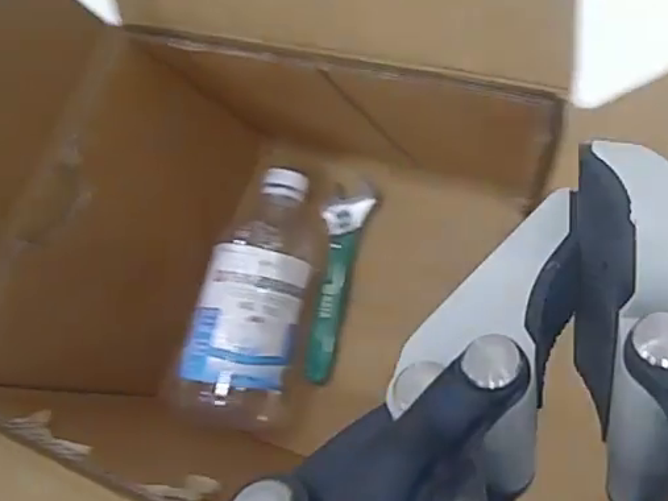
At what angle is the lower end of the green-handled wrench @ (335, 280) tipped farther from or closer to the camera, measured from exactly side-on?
8 degrees closer
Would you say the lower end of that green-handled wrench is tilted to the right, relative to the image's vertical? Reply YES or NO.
NO
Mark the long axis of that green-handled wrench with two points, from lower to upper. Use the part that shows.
(315, 384) and (355, 181)
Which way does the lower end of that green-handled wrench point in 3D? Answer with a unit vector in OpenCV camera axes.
[-0.17, 0.97, -0.17]
